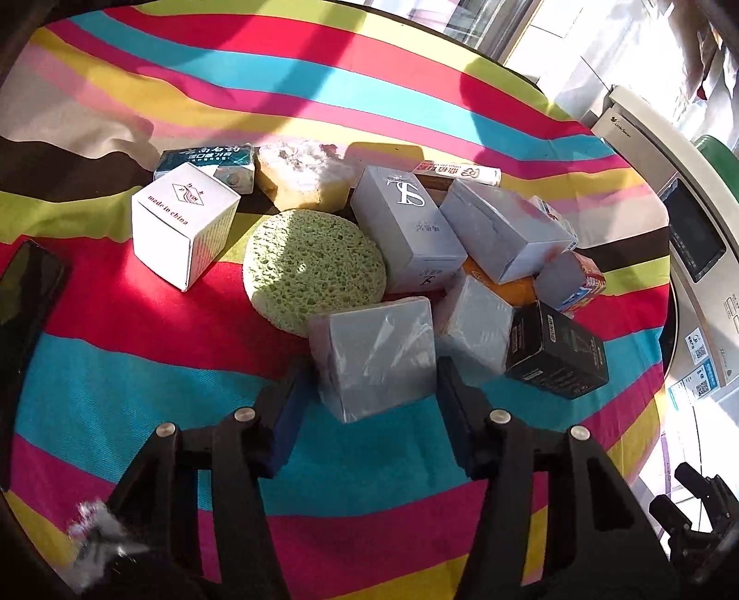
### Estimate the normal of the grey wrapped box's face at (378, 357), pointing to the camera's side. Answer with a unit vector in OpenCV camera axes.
(0.35, -0.09, -0.93)

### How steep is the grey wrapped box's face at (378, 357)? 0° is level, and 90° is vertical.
26°

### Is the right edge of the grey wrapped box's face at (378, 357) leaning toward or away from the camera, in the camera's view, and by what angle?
22° away from the camera

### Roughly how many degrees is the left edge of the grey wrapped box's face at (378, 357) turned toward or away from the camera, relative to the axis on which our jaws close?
20° toward the camera

